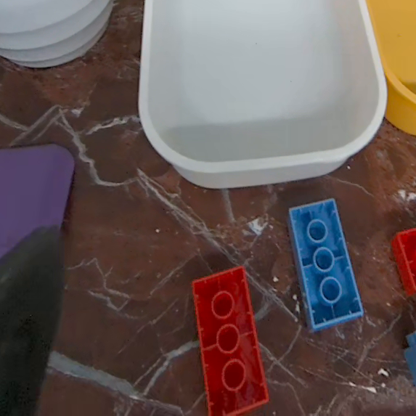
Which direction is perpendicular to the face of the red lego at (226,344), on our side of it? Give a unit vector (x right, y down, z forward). (-0.04, -0.32, -0.95)
